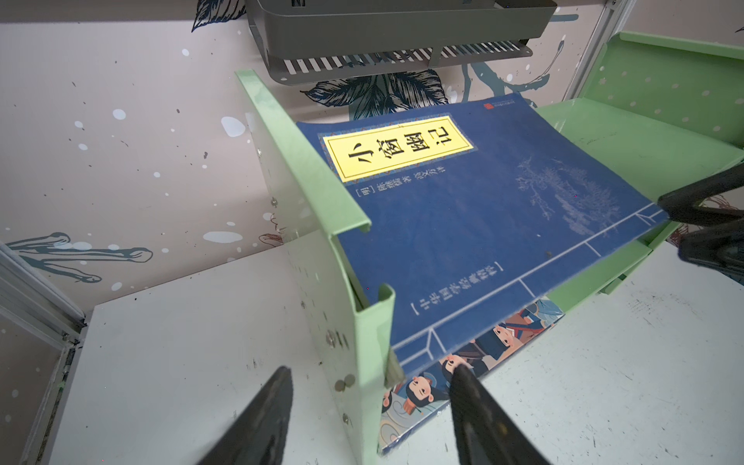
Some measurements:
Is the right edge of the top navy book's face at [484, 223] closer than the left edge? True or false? False.
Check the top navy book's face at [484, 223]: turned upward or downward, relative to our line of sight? Upward.
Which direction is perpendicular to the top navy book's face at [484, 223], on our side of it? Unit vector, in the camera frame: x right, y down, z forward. [0.13, -0.58, -0.80]
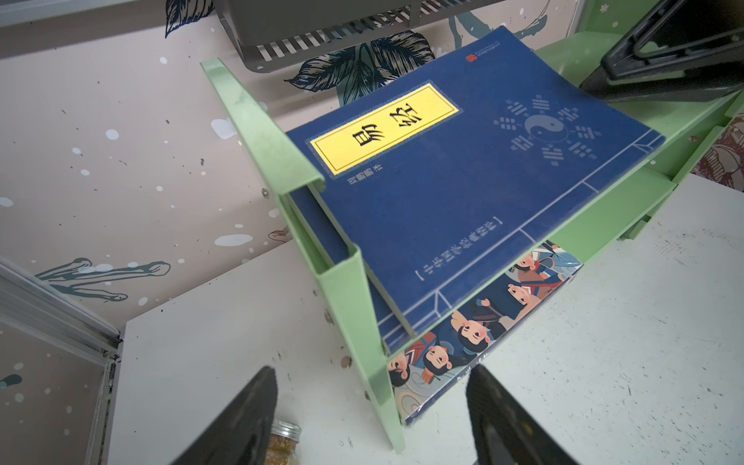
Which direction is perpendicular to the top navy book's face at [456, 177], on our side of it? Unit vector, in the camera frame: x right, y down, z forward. [-0.05, -0.51, -0.86]
